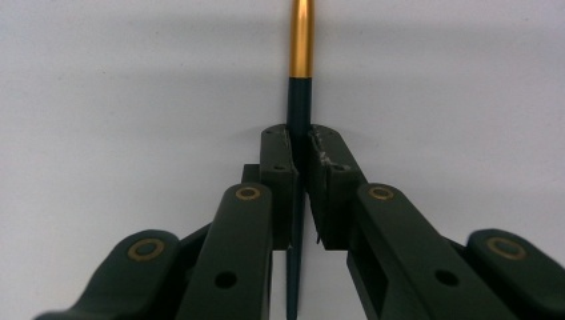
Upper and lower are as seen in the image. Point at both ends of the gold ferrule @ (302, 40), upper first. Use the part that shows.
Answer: (304, 0) and (300, 77)
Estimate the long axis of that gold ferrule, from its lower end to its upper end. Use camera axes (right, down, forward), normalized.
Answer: (0.04, -0.94, -0.35)
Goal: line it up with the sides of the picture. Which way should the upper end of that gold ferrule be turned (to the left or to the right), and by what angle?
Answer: turn it 3 degrees to the left
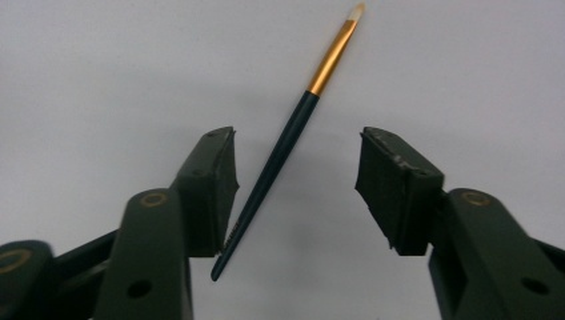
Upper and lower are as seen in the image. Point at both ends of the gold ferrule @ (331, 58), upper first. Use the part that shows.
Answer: (352, 19) and (313, 93)
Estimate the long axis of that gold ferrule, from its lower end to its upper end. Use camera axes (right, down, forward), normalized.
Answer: (0.46, -0.86, -0.21)
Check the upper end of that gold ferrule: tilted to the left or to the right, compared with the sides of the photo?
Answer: to the right
